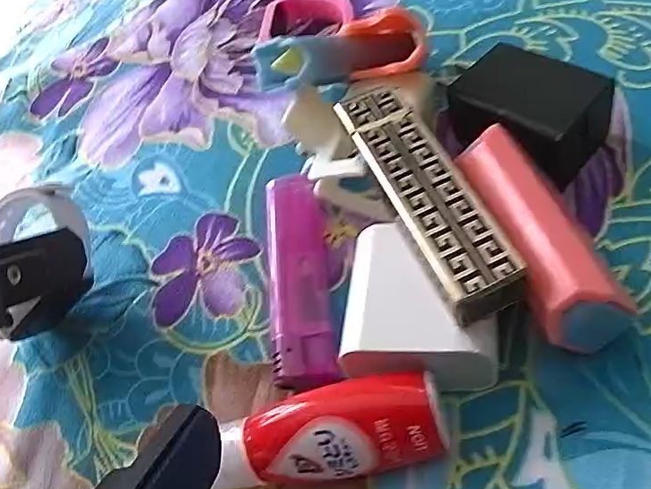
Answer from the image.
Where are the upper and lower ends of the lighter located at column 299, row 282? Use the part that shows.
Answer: column 293, row 175 and column 310, row 388
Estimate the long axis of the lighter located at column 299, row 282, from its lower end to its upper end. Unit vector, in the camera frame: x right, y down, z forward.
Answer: x=-0.09, y=-0.78, z=0.62
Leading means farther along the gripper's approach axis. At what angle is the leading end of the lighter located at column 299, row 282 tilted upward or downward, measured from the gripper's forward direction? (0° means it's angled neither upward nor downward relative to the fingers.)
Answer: 39 degrees upward
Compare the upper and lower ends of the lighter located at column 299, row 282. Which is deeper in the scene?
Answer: The upper end
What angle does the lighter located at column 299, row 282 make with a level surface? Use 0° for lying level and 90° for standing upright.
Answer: 1 degree
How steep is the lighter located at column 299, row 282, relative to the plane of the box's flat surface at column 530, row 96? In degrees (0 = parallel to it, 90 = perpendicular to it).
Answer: 0 degrees
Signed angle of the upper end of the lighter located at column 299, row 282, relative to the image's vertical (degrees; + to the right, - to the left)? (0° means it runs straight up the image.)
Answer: -5
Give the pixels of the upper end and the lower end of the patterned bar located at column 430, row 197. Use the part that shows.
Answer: column 356, row 83 and column 503, row 312
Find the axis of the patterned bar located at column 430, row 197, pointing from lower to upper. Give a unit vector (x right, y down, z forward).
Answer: x=-0.34, y=-0.74, z=0.58
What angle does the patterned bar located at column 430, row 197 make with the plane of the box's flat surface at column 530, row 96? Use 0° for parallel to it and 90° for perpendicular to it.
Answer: 5 degrees
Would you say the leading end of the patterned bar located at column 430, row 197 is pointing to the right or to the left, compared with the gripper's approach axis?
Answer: To the left
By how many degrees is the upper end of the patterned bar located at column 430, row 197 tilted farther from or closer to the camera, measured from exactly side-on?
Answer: 37 degrees farther from the camera
